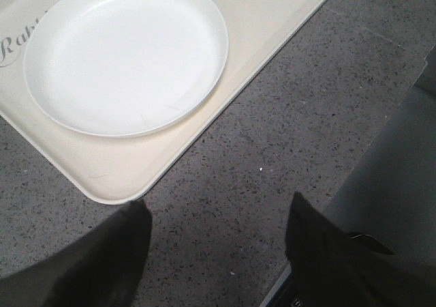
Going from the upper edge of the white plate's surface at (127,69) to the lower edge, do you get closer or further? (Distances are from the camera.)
Closer.
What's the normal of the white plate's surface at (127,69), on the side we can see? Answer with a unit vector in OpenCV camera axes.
x=-0.04, y=-0.40, z=-0.92
